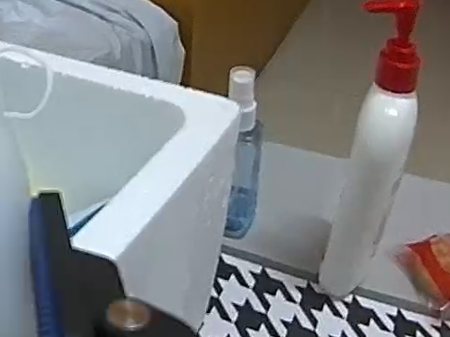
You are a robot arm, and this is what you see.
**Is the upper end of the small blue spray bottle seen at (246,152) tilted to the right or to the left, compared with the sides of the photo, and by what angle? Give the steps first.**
Ends: upper (246,66); lower (242,237)
Result: 1° right.

